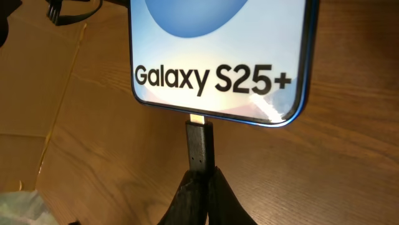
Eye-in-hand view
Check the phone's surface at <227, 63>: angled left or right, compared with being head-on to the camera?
Left.
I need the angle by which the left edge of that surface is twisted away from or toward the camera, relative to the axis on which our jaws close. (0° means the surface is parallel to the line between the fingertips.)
27 degrees away.
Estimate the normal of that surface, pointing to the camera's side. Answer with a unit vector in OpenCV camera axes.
[-0.46, 0.14, -0.88]
